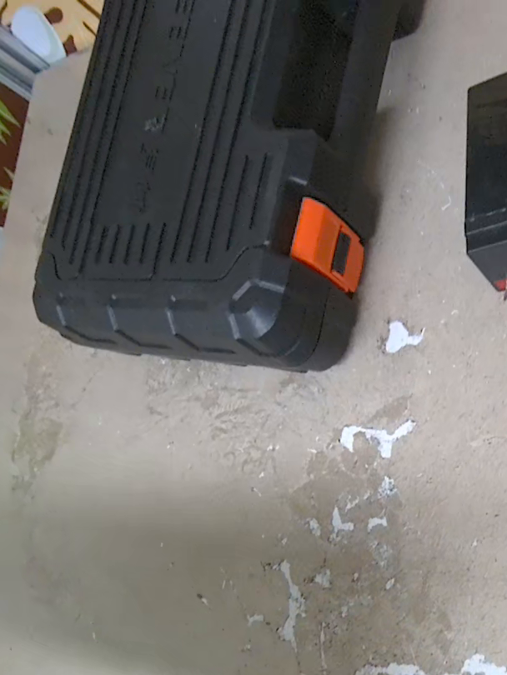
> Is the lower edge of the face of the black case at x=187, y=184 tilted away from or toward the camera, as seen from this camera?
Toward the camera.
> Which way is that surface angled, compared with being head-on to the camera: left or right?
Left.
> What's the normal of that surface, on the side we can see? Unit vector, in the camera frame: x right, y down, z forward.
[-0.72, -0.33, -0.61]
